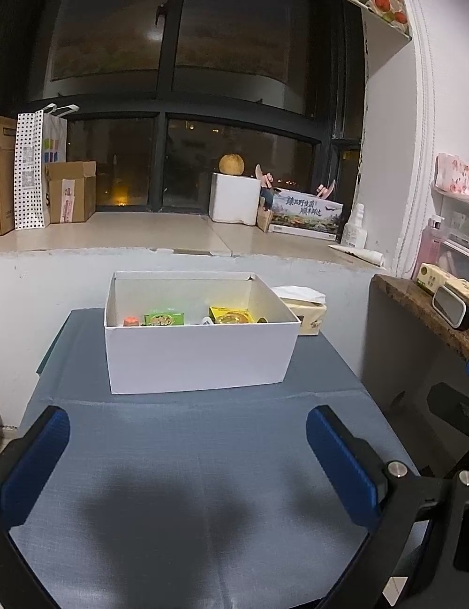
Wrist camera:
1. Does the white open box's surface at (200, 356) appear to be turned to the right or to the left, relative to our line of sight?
Right.
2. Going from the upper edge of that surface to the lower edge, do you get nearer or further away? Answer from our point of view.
Further away.
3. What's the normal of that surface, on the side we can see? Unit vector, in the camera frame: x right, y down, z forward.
x=0.31, y=0.46, z=-0.83
